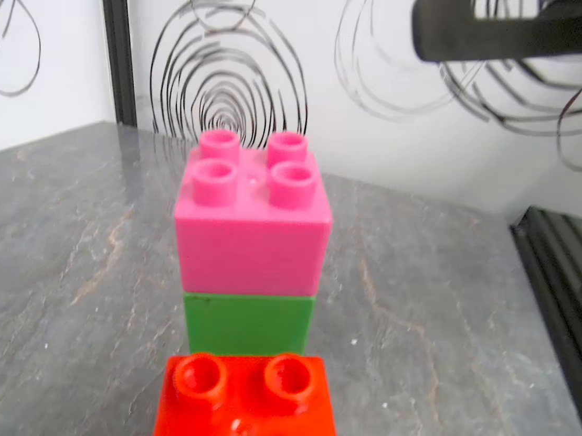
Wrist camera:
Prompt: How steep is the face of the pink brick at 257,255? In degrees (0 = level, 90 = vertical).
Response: 88 degrees.

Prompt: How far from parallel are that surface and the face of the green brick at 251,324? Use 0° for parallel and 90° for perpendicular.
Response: 2 degrees.

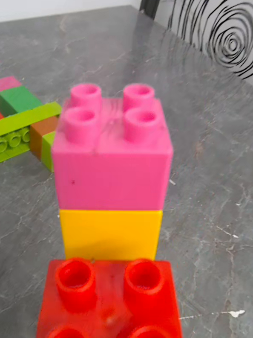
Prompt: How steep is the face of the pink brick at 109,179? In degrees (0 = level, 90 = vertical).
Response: 71 degrees.

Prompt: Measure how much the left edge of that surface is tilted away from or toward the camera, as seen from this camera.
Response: 1 degree toward the camera.

